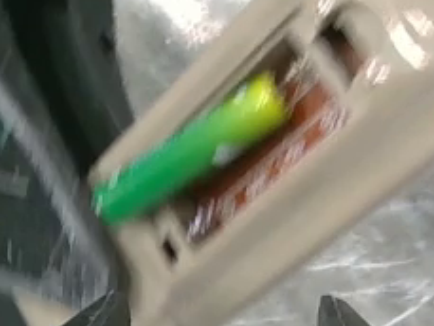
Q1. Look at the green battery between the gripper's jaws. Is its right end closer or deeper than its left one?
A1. closer

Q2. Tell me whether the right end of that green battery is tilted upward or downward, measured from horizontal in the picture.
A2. upward

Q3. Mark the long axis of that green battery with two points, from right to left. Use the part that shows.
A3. (282,94) and (98,213)

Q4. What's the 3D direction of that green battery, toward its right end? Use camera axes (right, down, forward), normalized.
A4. [0.77, -0.48, -0.42]

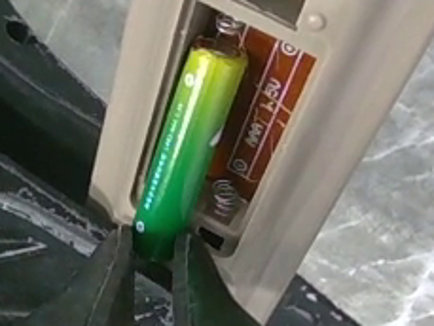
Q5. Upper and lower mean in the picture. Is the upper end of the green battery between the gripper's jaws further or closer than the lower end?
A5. closer

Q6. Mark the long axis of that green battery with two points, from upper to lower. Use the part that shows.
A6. (226,40) and (146,257)

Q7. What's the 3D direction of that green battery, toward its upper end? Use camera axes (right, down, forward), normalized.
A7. [0.31, -0.77, -0.56]

